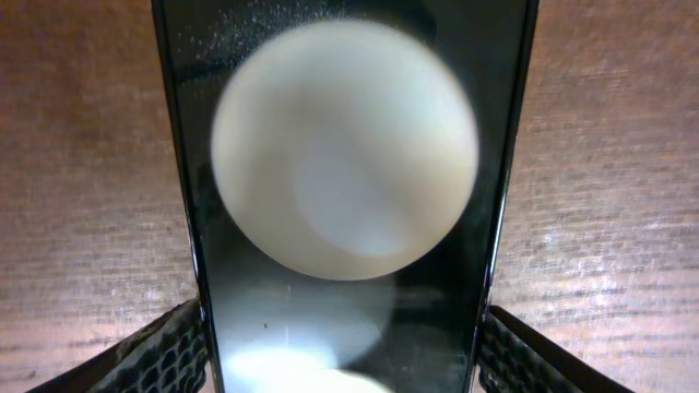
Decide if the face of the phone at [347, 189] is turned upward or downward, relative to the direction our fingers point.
Up
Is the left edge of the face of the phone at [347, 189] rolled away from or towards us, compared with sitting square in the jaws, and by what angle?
2 degrees towards
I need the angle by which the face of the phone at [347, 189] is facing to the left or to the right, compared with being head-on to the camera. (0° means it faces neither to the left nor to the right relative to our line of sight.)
2 degrees right
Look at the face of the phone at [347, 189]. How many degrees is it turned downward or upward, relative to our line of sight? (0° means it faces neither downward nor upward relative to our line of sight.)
17 degrees down
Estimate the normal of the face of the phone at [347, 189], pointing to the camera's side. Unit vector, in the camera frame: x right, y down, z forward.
(0.03, 0.31, -0.95)
